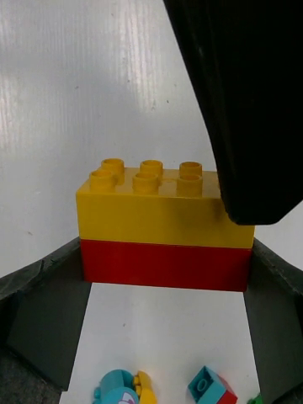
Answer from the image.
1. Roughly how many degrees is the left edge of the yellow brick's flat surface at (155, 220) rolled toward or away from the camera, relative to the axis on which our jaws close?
Away by 3 degrees
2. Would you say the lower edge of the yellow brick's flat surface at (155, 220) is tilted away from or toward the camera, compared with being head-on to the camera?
Away
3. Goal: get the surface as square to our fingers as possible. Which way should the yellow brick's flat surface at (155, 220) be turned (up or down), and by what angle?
Turn it down by 26 degrees
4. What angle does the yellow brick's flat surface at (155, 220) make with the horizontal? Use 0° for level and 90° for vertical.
26 degrees
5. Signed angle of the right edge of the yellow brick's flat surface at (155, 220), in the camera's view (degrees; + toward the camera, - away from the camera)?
8
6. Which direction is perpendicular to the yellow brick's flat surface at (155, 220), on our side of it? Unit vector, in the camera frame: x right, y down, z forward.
x=-0.13, y=0.41, z=-0.90
